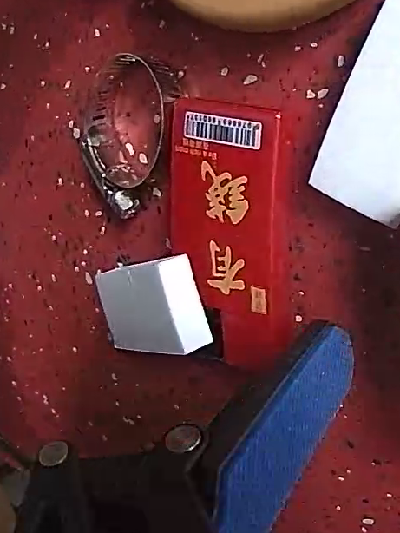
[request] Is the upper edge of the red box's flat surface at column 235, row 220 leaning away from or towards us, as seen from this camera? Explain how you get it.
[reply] Normal (right, down, forward): [-0.58, 0.30, -0.76]
Result: towards
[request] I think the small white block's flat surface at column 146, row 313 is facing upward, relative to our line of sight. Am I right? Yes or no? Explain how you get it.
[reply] Normal (right, down, forward): [-0.78, 0.25, -0.57]
Result: no
